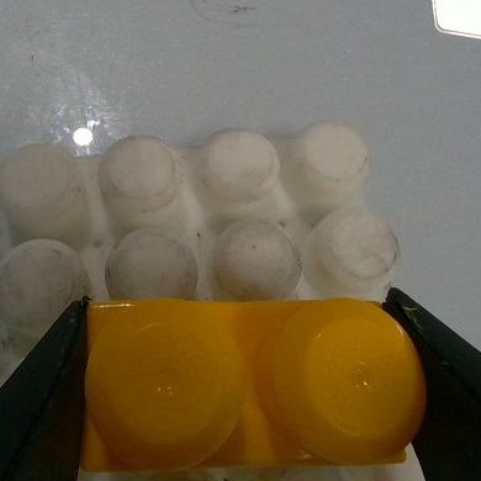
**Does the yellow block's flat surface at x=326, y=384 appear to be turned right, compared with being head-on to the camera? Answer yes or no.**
Yes.

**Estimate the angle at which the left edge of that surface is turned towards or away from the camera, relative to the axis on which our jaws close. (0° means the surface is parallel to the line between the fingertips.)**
Towards by 4 degrees.

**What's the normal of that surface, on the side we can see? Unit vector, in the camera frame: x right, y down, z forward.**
x=0.21, y=-0.25, z=-0.95

